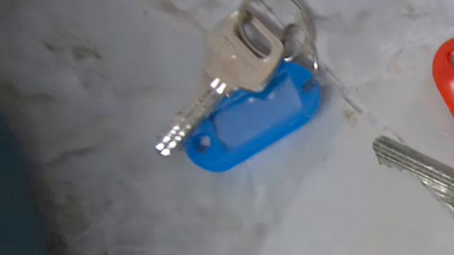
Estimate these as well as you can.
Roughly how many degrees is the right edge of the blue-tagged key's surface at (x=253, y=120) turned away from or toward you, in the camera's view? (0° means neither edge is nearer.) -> 35 degrees toward
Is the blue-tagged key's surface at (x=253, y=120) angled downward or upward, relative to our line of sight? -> Up
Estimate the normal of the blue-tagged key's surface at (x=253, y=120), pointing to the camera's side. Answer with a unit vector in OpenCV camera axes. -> [-0.58, -0.32, -0.75]
